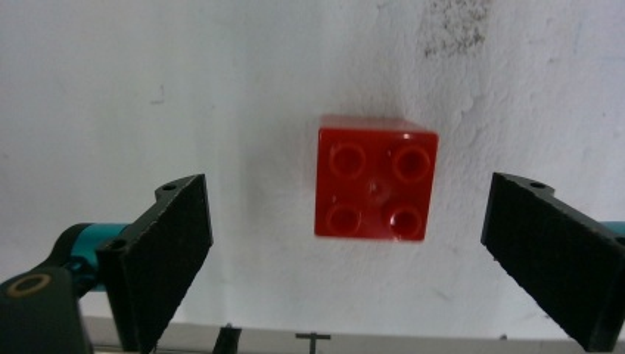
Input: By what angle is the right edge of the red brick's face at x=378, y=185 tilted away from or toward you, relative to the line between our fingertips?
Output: 4° toward me
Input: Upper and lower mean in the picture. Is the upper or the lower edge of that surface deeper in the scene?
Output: the lower edge
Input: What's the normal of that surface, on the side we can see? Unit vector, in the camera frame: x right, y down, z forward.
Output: [-0.06, 0.21, -0.98]
